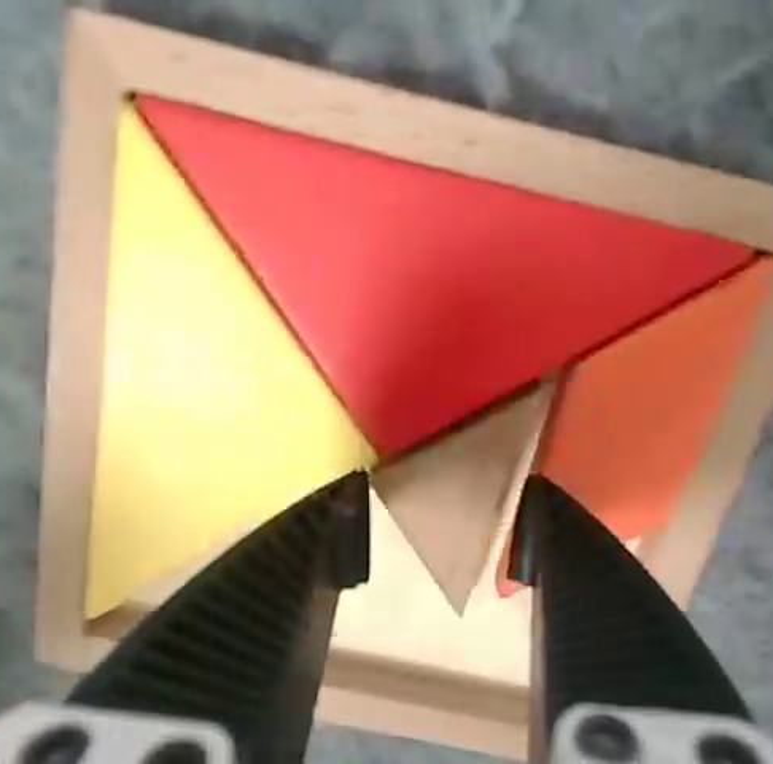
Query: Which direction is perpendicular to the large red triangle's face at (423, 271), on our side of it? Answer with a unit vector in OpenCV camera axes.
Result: x=-0.07, y=0.35, z=-0.93
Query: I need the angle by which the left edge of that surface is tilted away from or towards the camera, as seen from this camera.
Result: 1 degree away
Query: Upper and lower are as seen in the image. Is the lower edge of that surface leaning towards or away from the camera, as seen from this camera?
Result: away
